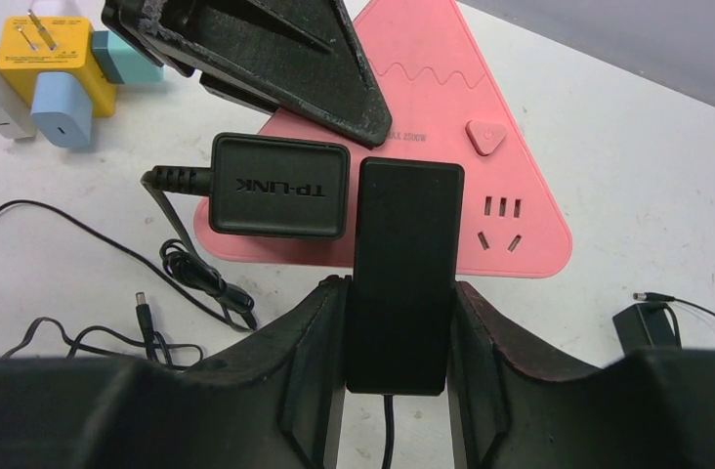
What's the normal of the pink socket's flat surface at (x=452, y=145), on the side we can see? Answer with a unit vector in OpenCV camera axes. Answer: (0.07, 0.06, -1.00)
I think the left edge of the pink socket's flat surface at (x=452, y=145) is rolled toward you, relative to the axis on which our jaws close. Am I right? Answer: Yes
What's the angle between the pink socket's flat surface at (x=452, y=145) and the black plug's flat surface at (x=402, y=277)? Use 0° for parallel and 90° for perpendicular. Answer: 9°
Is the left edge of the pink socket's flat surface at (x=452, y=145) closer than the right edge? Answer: Yes
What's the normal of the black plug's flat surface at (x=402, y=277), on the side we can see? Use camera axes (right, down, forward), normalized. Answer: (-0.07, 0.12, -0.99)
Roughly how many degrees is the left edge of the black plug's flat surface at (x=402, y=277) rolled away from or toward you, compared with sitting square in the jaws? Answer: Toward by 2°
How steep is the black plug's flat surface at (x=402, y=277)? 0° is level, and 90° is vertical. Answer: 38°
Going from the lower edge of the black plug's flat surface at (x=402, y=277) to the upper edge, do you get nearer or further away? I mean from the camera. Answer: Nearer
